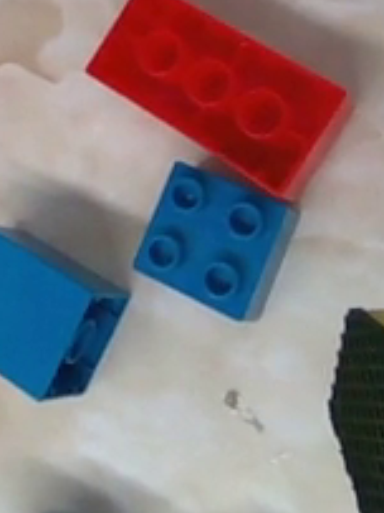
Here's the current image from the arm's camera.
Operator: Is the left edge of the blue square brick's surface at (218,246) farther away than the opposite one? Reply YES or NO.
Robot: YES
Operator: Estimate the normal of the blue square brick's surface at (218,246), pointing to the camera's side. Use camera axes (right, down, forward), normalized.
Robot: [-0.24, -0.03, -0.97]
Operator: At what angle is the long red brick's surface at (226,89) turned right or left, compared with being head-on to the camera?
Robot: left by 15°
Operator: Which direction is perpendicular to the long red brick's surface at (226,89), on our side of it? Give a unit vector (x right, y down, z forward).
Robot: [-0.30, 0.03, -0.95]
